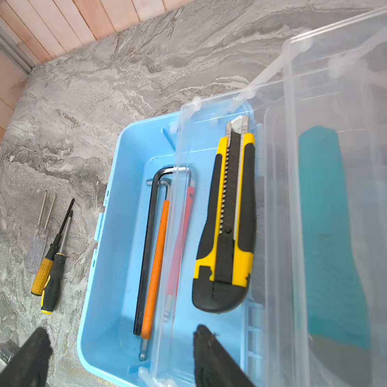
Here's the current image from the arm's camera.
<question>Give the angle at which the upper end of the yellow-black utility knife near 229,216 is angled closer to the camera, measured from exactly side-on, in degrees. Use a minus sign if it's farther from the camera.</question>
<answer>-24</answer>
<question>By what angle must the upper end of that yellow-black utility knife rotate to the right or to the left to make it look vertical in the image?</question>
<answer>Turn it 6 deg left</answer>
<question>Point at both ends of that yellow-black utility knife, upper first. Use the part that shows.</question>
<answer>239,116 and 219,315</answer>
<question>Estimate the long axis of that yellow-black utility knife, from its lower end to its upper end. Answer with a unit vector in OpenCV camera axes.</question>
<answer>x=0.13, y=-0.90, z=0.42</answer>
